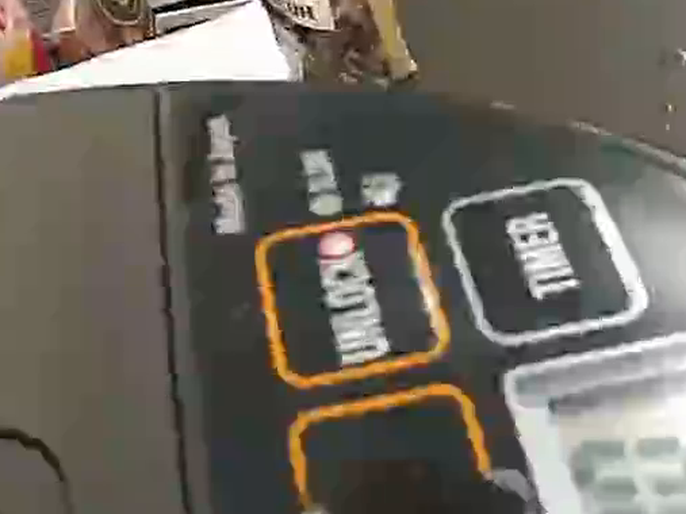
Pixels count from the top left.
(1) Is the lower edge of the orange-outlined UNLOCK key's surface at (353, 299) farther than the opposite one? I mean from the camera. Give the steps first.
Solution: Normal (right, down, forward): [-0.13, -0.68, -0.72]
Result: No.
